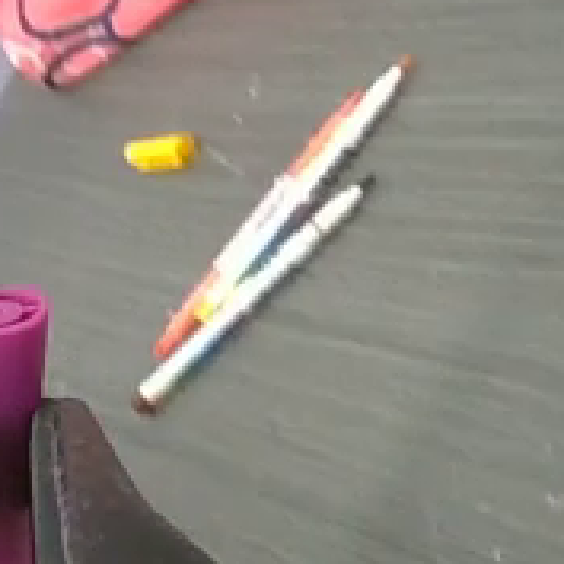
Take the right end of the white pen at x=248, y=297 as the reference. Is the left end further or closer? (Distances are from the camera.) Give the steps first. Ends: left x=135, y=406; right x=364, y=185
Axis, right to left (right, down, forward): (-0.71, 0.69, 0.16)
Result: Further.
